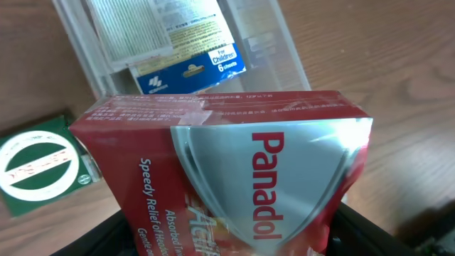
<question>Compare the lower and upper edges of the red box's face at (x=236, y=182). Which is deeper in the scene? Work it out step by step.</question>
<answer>Normal (right, down, forward): x=-0.01, y=0.40, z=-0.92
Result: Lower</answer>
